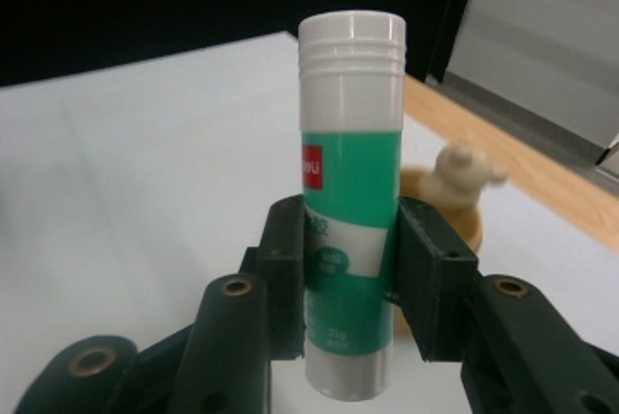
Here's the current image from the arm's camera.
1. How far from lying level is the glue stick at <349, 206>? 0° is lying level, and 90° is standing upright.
58°
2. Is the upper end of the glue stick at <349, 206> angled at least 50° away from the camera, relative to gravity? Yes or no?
no
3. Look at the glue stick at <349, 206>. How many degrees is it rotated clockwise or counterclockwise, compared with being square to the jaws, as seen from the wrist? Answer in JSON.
{"direction": "none", "degrees": 0}
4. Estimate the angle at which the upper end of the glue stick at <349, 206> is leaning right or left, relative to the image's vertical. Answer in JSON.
{"direction": "right", "degrees": 1}
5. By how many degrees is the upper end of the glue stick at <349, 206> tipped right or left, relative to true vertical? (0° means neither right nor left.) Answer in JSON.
{"direction": "left", "degrees": 9}
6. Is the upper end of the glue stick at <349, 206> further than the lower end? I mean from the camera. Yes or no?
no
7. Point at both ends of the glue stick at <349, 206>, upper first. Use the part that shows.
<354, 12> and <344, 399>
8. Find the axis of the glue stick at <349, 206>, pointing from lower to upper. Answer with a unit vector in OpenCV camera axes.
[0.00, -0.97, -0.24]
